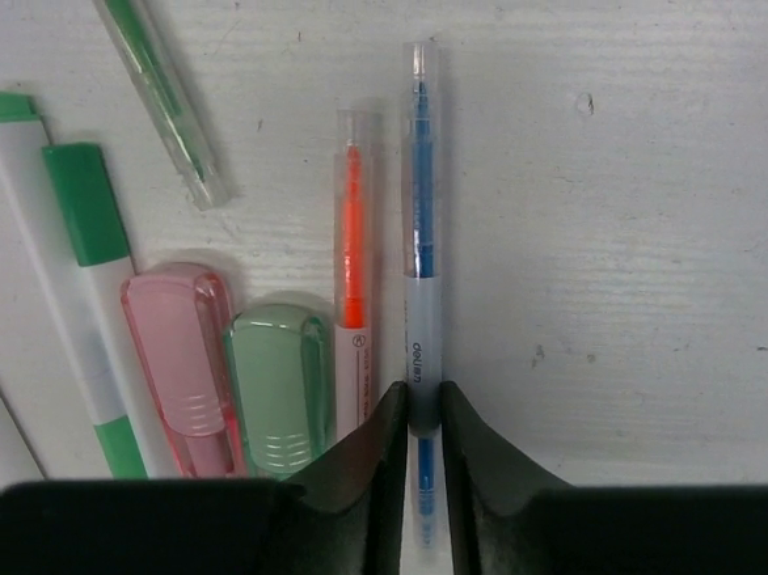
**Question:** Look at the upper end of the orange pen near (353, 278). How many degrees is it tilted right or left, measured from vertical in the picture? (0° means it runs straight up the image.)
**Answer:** 0 degrees.

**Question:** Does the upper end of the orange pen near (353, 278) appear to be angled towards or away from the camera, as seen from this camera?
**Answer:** Towards the camera.

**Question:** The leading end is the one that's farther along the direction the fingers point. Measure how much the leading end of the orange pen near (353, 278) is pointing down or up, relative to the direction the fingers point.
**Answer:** Up by 57 degrees.

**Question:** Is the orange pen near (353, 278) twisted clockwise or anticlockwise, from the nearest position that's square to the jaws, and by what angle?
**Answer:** Clockwise by 3 degrees.

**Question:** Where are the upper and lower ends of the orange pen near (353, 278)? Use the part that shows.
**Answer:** (353, 110) and (354, 439)

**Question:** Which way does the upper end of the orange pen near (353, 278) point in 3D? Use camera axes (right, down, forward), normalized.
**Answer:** x=0.02, y=-0.97, z=-0.24

